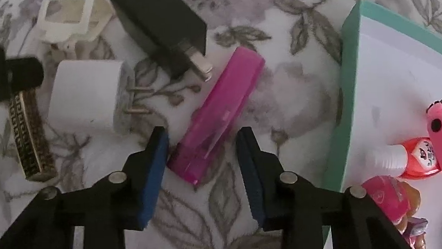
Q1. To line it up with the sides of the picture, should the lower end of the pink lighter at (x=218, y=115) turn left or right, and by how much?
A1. Turn it right by 30°

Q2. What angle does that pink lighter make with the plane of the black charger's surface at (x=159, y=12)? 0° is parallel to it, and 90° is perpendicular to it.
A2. 2°

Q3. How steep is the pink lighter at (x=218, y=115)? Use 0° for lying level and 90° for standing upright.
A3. 3°

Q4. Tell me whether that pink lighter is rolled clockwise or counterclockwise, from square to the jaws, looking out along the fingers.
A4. Clockwise

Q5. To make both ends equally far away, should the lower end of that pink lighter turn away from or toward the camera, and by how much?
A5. Turn it away from the camera by 9°

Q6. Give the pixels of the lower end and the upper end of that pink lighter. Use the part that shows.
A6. (x=180, y=177) and (x=253, y=51)

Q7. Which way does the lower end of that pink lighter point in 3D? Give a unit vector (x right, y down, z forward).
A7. x=-0.49, y=0.86, z=-0.11

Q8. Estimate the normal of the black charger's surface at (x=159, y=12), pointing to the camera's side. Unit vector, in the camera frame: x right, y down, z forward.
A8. x=0.13, y=-0.08, z=-0.99

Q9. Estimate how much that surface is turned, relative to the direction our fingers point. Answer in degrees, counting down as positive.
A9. -33

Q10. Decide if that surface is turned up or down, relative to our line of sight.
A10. Up

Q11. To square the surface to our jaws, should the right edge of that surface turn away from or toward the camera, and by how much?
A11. Turn it toward the camera by 2°

